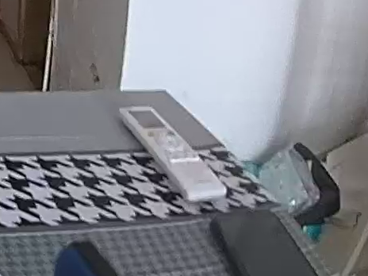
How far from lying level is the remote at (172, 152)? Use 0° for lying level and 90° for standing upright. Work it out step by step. Ends: upper (127, 101); lower (214, 205)
Axis, lower to upper (right, down, forward): x=-0.47, y=-0.46, z=0.75
Up: x=0.22, y=-0.89, z=-0.41
Result: 0 deg
